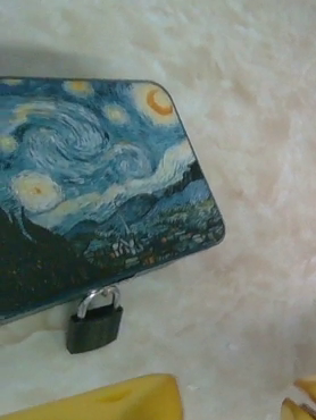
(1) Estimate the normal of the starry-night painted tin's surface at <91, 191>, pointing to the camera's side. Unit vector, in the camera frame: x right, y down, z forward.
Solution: x=0.47, y=-0.33, z=-0.82
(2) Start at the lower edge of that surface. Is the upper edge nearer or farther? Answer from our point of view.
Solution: Farther.
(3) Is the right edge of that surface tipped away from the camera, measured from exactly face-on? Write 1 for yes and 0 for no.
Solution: 1
